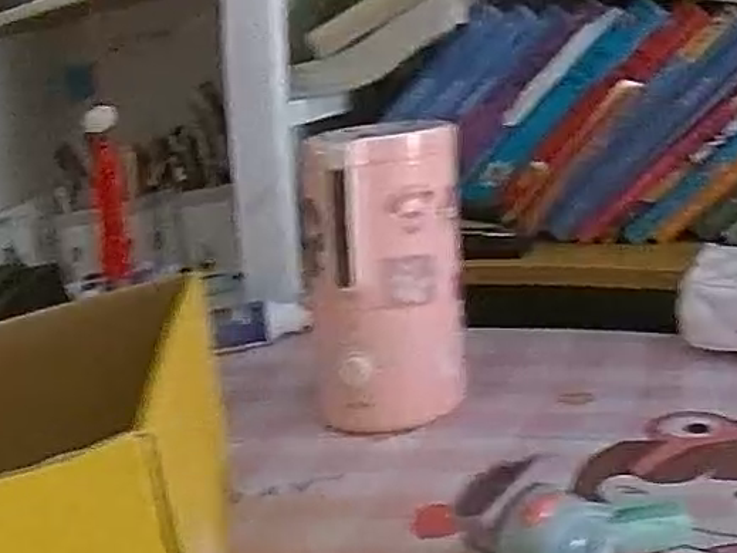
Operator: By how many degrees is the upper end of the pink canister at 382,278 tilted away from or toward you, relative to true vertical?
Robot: 0°
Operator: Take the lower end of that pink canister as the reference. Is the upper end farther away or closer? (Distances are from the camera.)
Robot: Closer
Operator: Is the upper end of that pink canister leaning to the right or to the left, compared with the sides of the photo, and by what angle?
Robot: To the left by 3°
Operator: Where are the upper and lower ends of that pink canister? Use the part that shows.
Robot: 376,125 and 393,432
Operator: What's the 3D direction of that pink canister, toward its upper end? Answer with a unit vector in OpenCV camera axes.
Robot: [-0.09, -0.97, -0.23]
